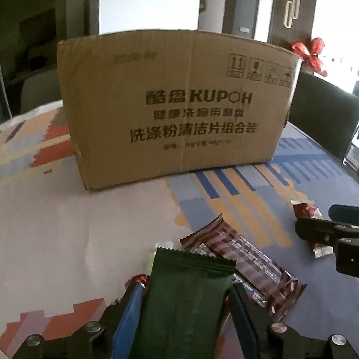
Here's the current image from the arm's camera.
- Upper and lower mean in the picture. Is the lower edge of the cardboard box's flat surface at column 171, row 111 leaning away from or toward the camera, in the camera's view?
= away
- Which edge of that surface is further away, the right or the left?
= right
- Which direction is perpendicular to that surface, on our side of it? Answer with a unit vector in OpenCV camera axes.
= (0.32, 0.60, -0.74)
